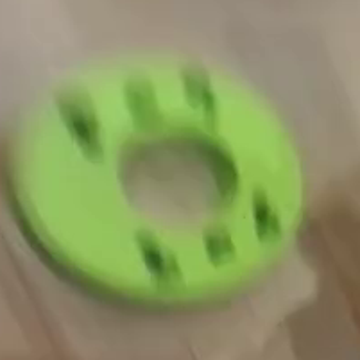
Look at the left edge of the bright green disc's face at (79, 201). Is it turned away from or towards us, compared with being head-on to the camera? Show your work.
Normal (right, down, forward): [0.28, -0.26, -0.92]
Result: Towards us
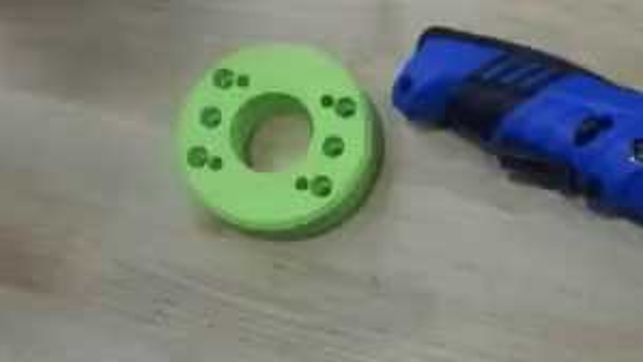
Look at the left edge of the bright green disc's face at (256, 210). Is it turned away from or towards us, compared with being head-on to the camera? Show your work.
Normal (right, down, forward): [-0.24, -0.36, -0.90]
Result: Away from us
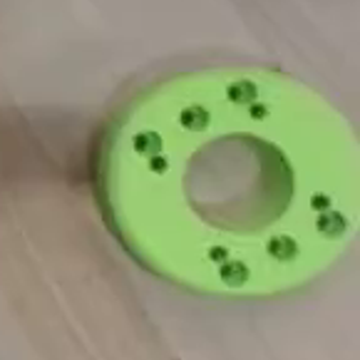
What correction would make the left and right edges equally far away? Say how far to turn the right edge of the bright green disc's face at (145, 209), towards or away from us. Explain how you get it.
Normal (right, down, forward): [0.37, 0.06, -0.93]
Result: Turn it towards us by 20°
